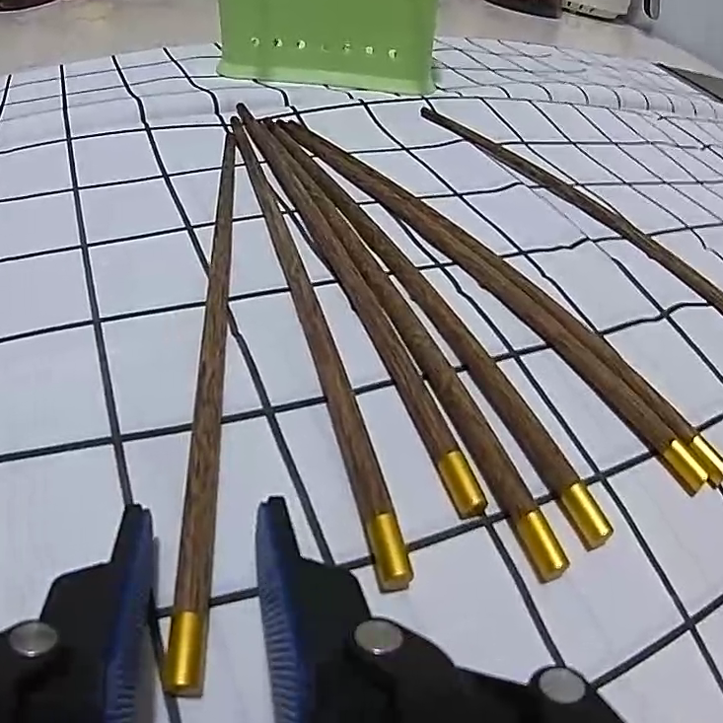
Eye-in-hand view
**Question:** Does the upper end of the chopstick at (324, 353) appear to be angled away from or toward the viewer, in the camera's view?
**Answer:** away from the viewer

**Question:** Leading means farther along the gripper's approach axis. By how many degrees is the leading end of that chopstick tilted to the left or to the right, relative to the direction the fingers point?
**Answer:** 6 degrees to the left

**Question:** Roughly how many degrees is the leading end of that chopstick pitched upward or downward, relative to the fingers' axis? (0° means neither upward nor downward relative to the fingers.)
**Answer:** 29 degrees upward

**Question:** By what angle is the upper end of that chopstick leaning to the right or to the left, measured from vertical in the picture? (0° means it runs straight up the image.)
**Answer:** 19 degrees to the left

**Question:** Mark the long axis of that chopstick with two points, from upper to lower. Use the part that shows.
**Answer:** (235, 121) and (399, 589)

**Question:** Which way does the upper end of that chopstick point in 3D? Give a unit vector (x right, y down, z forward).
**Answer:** (-0.28, -0.68, 0.68)

